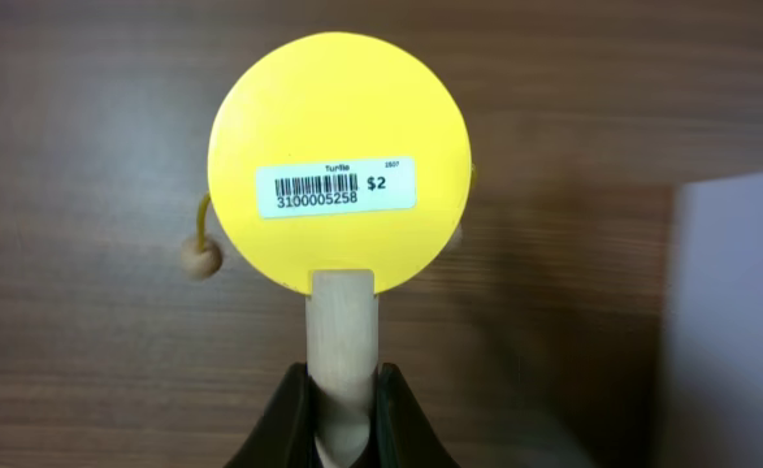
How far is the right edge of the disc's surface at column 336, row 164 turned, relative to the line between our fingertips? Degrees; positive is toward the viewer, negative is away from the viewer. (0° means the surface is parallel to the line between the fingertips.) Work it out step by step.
Normal (right, down, forward): [0.10, 0.07, -0.99]
Line between the fingertips: [1.00, 0.01, 0.08]
Result: -1
